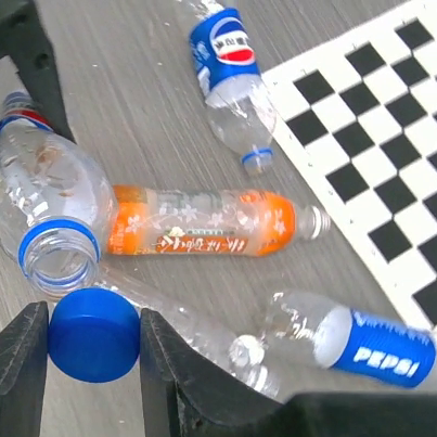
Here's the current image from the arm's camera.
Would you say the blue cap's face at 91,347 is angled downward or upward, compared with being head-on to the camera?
down
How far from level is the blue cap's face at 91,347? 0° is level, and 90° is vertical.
45 degrees
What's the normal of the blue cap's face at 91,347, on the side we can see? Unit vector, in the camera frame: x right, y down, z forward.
[0.23, 0.43, -0.87]
